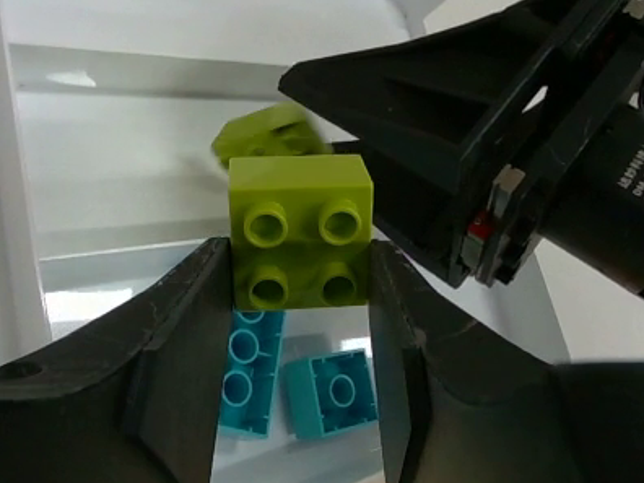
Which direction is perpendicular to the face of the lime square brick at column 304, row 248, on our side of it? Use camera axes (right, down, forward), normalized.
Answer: (0.08, 0.46, -0.88)
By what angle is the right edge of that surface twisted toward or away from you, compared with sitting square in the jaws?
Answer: 6 degrees away.
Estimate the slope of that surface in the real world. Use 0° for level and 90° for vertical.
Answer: 53 degrees.
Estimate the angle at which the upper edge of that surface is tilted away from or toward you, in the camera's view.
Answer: 28 degrees toward.
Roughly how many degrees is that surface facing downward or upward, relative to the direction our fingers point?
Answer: 29 degrees up.
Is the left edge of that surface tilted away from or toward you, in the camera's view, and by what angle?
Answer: 4 degrees toward.
